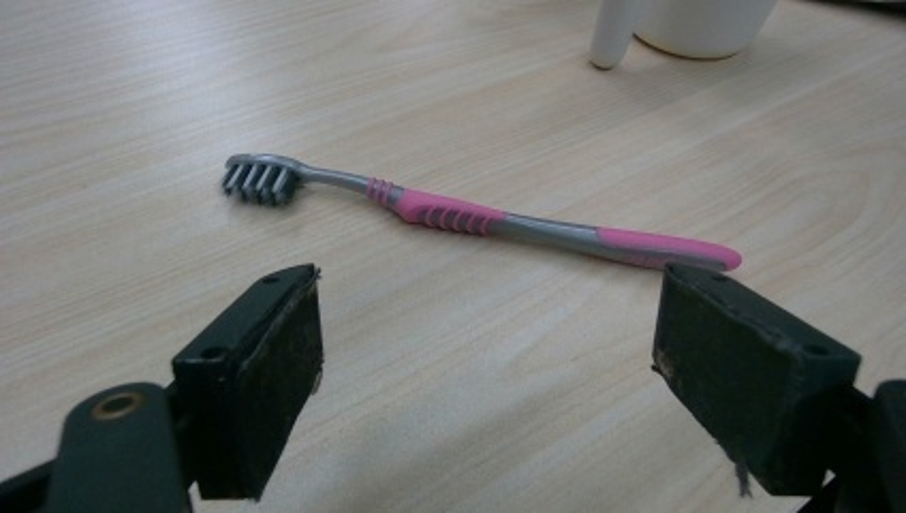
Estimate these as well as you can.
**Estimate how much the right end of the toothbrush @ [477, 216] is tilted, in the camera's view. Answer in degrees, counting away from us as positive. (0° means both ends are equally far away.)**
-7

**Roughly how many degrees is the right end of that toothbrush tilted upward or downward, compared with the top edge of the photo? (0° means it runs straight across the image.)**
Downward by 12 degrees

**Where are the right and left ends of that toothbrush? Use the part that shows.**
[736, 273] and [226, 161]

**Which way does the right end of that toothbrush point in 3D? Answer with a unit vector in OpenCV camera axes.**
(0.97, 0.22, -0.13)

